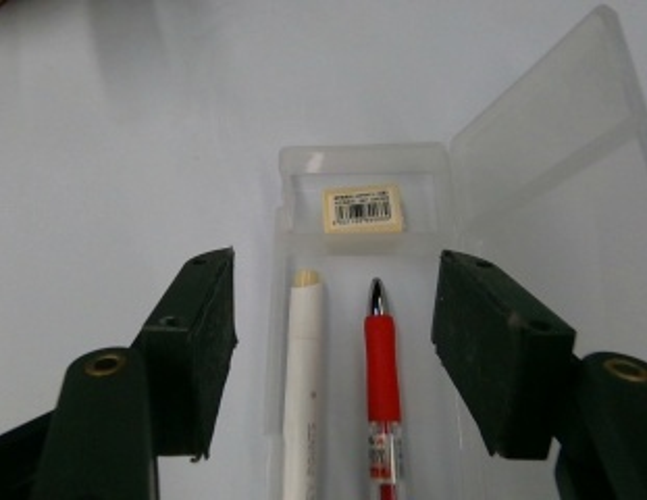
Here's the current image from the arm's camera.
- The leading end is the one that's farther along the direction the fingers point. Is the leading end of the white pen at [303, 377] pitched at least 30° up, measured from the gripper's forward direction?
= yes
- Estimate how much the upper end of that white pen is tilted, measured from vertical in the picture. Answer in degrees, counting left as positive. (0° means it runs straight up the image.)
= -1
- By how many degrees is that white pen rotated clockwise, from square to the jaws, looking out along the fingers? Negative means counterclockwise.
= 2
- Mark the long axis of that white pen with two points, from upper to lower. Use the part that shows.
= [305, 269] and [301, 499]
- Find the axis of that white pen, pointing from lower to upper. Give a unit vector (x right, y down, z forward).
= x=0.01, y=-0.94, z=0.35
